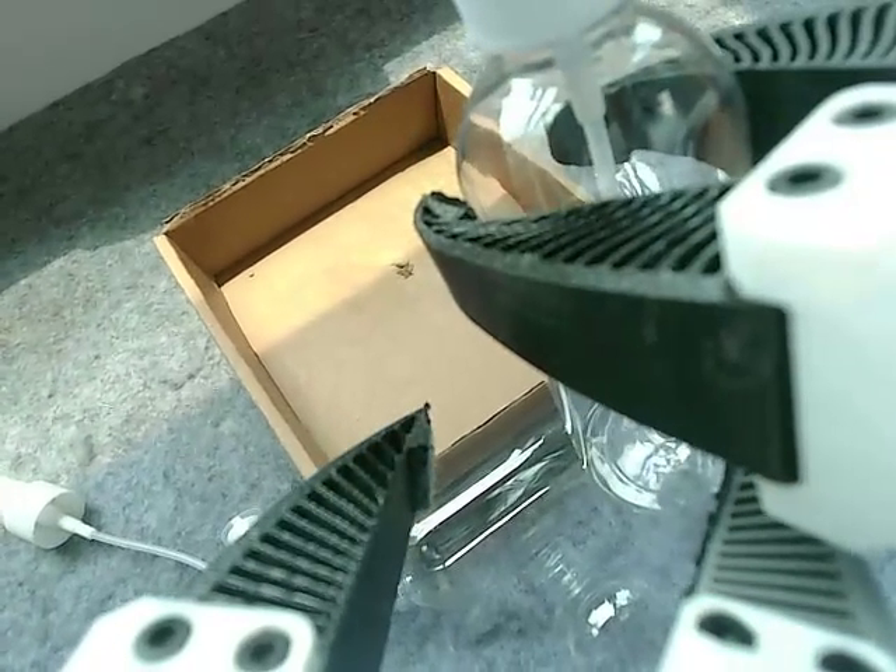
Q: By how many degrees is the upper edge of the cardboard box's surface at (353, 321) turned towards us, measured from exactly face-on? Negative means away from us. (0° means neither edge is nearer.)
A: -29
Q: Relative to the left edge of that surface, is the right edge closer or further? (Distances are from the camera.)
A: Closer.
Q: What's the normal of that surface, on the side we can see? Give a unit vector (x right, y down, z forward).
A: [-0.09, -0.46, -0.88]
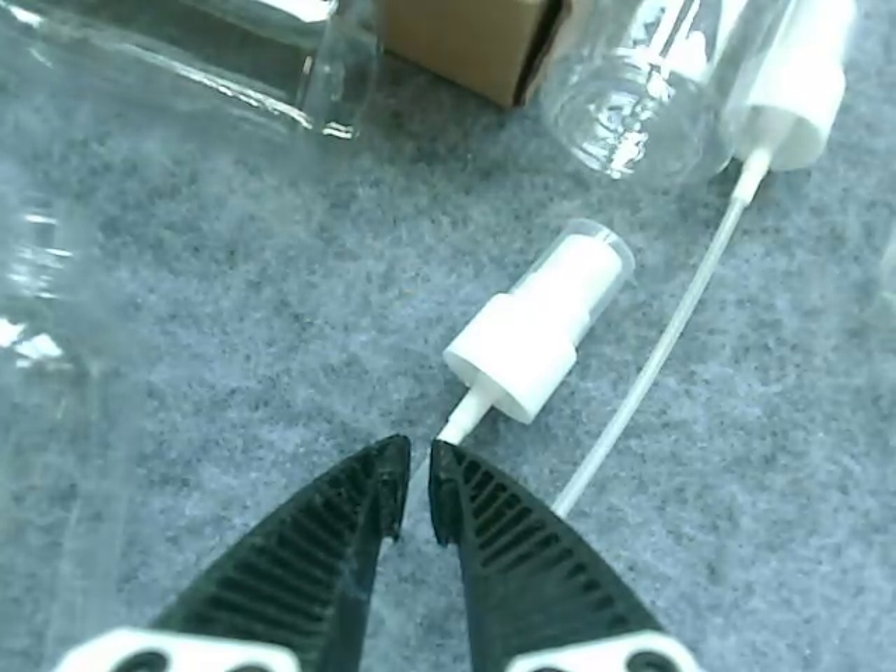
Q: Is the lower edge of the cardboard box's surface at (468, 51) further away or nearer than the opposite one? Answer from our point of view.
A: Further away.
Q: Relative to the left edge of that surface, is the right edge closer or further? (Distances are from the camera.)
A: Closer.
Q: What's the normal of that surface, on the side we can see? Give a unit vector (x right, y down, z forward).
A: [-0.41, 0.90, -0.11]
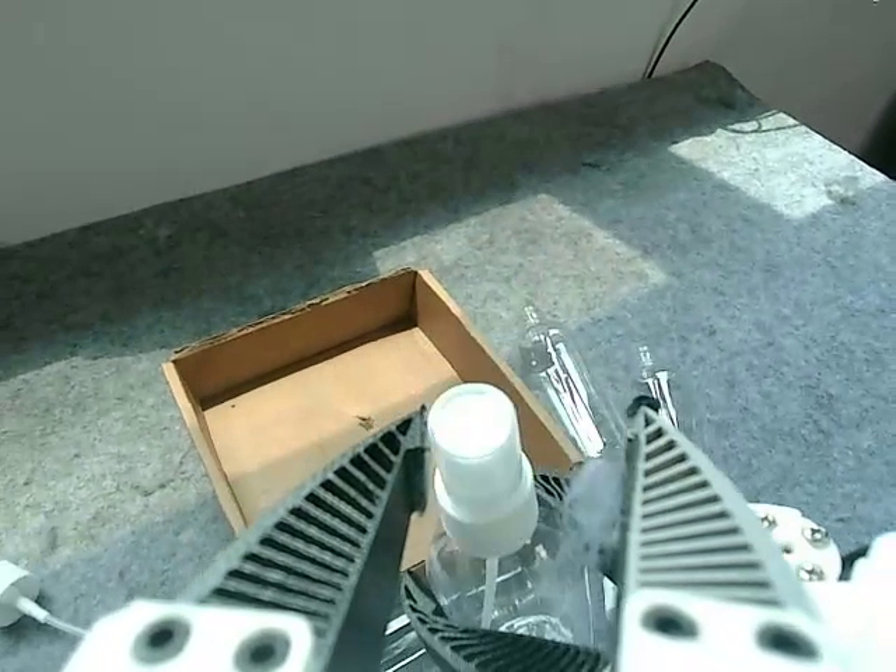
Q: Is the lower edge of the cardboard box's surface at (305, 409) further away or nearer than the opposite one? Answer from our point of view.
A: Nearer.
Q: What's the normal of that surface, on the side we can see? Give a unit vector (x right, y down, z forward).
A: [0.09, -0.63, -0.77]
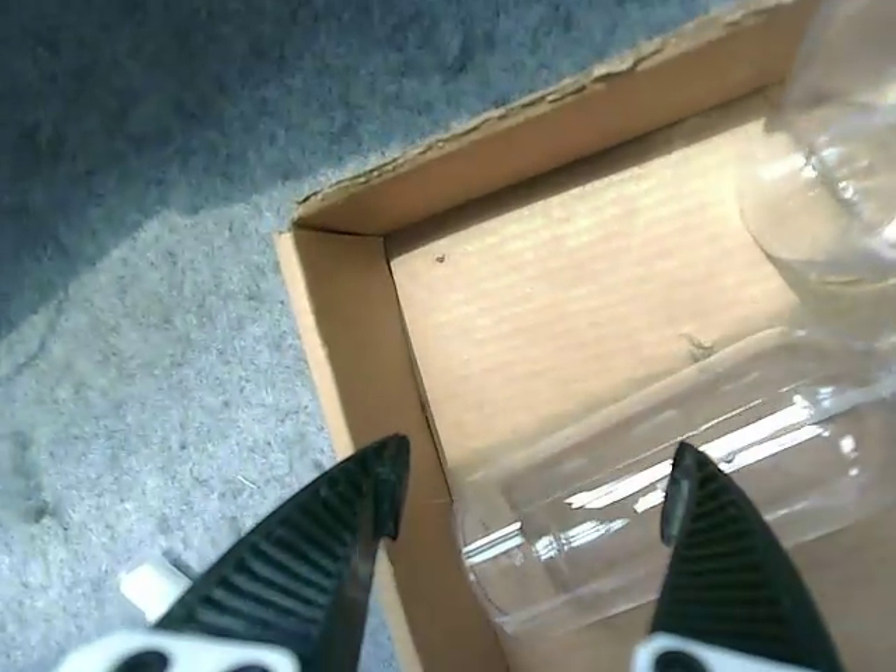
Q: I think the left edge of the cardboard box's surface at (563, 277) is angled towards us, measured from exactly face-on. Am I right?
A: No.
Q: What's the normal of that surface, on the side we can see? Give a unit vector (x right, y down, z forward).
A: [-0.36, 0.11, -0.93]
